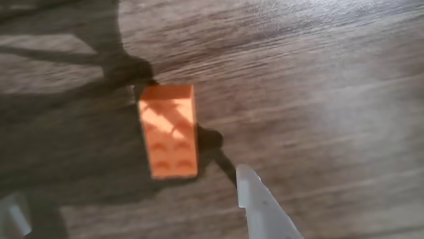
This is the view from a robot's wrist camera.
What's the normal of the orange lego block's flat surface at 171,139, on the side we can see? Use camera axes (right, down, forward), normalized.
(0.07, 0.52, -0.85)
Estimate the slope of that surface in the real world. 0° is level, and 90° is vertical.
1 deg
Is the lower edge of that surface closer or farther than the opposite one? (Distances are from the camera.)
Farther
